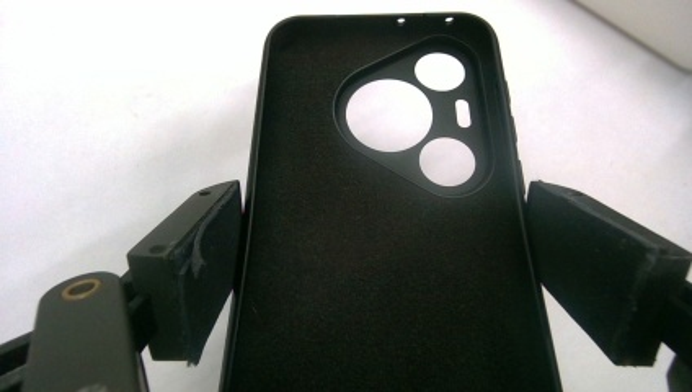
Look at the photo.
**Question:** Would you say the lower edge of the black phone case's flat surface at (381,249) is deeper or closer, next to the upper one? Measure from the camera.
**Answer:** Closer

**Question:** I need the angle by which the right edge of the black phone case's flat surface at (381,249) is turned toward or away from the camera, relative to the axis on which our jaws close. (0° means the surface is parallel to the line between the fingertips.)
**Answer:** 1° toward

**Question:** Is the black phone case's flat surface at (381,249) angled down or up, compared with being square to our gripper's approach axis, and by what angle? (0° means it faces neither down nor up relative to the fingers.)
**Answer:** 39° up

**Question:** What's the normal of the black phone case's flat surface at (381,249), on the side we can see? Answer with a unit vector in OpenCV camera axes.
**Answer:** x=-0.02, y=-0.36, z=-0.93

